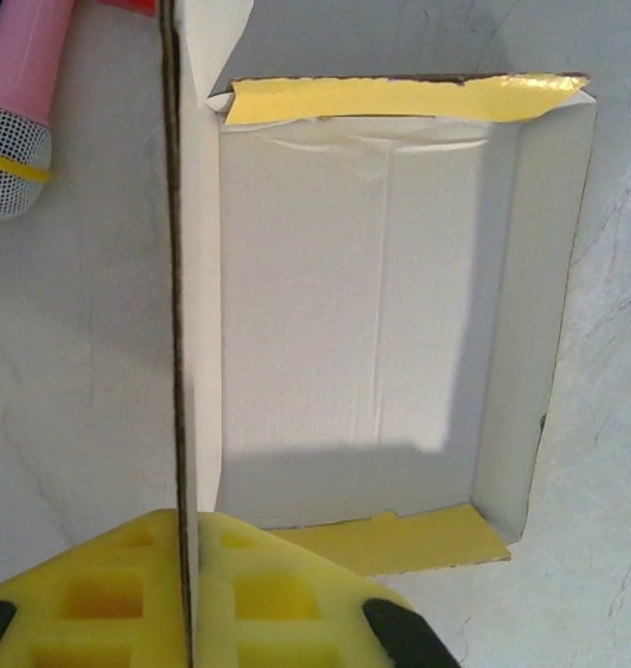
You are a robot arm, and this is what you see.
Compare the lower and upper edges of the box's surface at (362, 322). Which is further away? The lower edge
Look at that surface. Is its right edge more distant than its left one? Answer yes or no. Yes
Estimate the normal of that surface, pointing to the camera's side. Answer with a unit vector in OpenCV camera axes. x=0.20, y=0.27, z=-0.94
